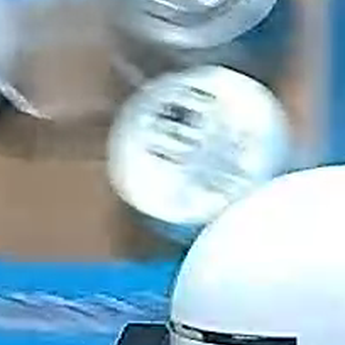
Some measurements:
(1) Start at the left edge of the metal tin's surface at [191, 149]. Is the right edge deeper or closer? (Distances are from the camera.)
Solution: Closer
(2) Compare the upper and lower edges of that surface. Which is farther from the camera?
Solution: Upper
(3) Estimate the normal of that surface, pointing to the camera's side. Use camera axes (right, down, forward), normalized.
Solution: [-0.38, -0.44, -0.81]
